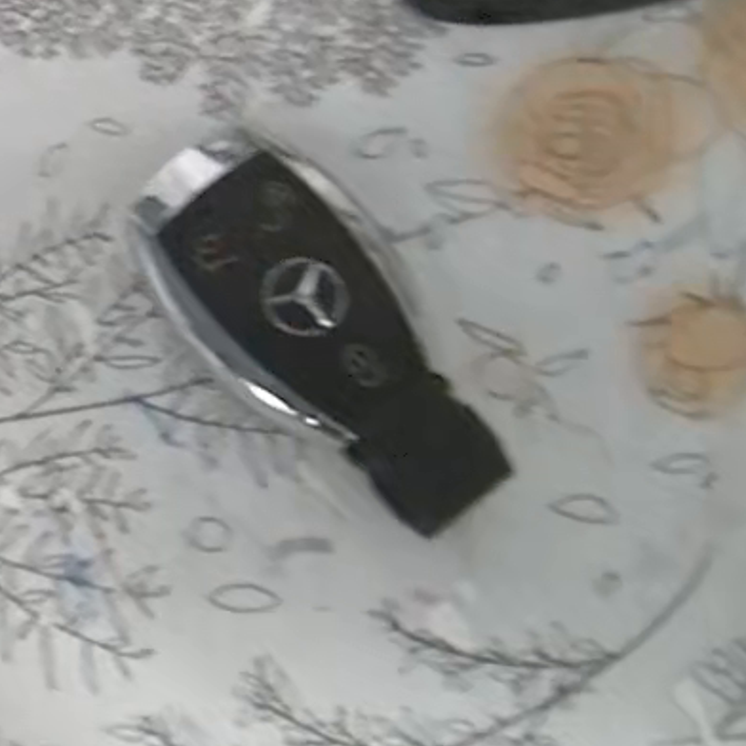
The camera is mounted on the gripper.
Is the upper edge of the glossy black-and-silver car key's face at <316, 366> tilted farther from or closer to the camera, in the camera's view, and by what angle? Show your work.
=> Normal (right, down, forward): (0.12, -0.21, -0.97)
Result: 13° farther
